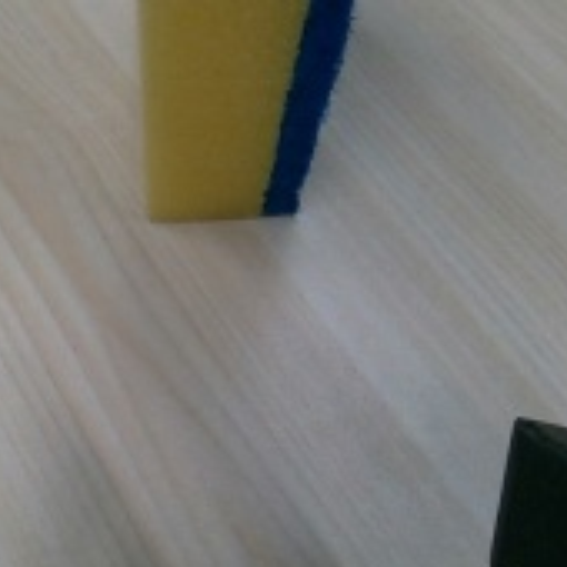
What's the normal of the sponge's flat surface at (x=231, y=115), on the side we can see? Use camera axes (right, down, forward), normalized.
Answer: (0.10, 0.87, -0.48)
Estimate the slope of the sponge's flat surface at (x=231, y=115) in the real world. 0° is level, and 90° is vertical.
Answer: 89 degrees
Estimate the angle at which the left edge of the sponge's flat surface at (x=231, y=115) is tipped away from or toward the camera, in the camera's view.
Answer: 7 degrees toward
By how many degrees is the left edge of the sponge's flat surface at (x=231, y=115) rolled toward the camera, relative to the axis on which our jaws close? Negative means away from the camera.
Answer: 2
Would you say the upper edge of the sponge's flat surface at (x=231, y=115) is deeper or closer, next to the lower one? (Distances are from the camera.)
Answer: Closer
